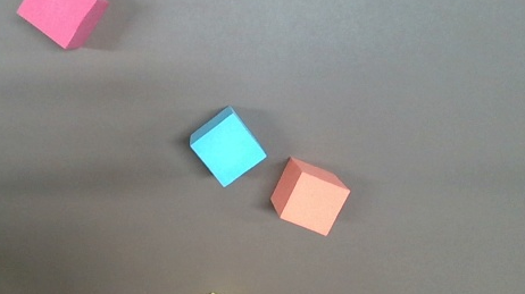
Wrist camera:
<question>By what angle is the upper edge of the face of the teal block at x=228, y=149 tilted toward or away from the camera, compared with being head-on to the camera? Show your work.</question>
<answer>Normal (right, down, forward): [0.12, 0.23, -0.97]
Result: 13 degrees toward the camera</answer>
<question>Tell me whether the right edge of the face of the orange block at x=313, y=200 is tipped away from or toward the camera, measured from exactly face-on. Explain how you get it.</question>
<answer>Normal (right, down, forward): [0.12, 0.23, -0.97]
Result: away from the camera</answer>
